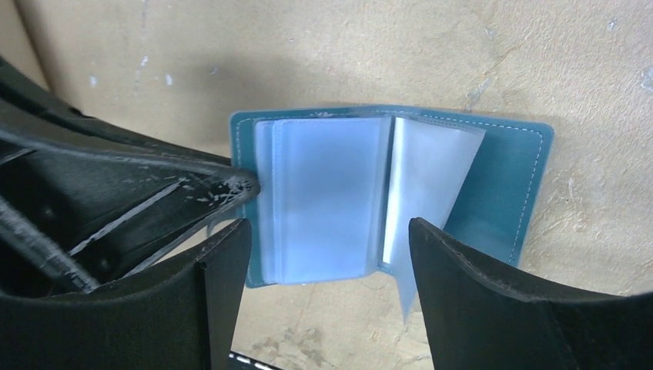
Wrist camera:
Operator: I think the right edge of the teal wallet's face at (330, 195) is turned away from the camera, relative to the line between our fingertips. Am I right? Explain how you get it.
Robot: Normal (right, down, forward): x=0.20, y=0.38, z=-0.90
Line between the fingertips: x=1.00, y=0.00, z=-0.02
Result: Yes.
